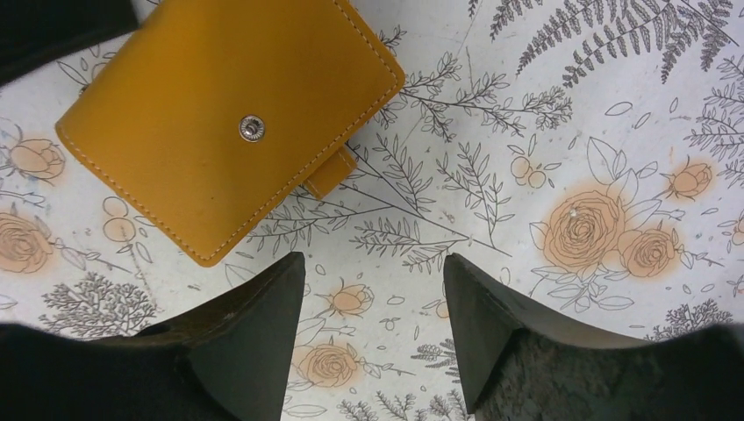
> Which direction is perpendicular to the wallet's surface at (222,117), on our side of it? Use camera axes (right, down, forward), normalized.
x=0.09, y=0.30, z=-0.95
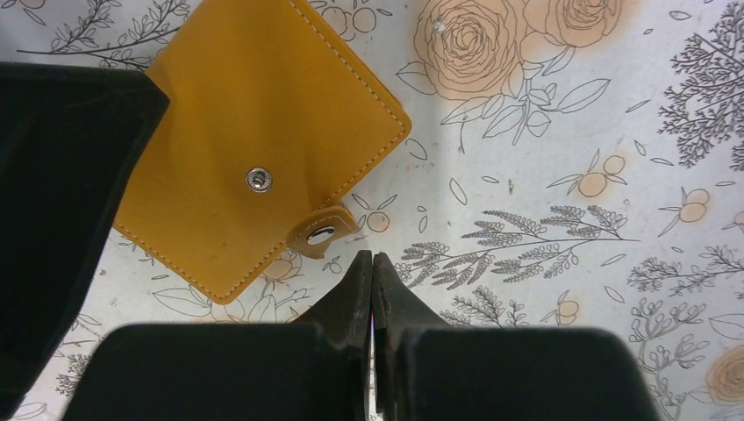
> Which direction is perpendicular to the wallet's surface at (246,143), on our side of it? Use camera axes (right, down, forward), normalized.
x=0.02, y=0.38, z=-0.92
